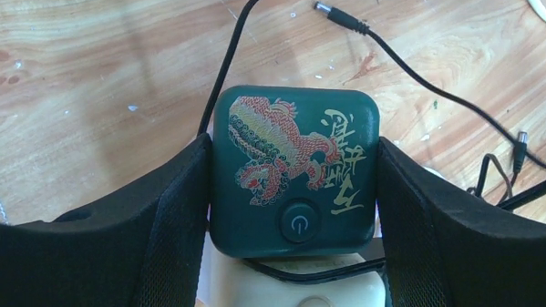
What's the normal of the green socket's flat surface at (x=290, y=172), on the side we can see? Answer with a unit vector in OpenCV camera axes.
x=0.13, y=0.19, z=-0.97

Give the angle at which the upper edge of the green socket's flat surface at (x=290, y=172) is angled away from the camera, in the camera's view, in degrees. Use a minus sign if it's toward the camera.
-14

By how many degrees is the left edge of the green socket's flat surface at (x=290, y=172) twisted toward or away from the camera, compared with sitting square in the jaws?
toward the camera by 12 deg

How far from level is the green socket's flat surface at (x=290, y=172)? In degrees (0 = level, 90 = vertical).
16 deg

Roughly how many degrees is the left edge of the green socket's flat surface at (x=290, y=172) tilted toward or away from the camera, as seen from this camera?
toward the camera by 10 deg

